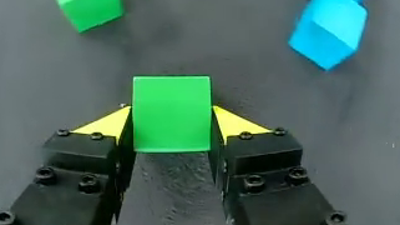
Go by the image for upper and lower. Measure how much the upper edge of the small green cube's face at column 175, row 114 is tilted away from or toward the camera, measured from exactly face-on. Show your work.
Normal (right, down, forward): [0.16, -0.04, -0.99]
Result: 2 deg away from the camera.

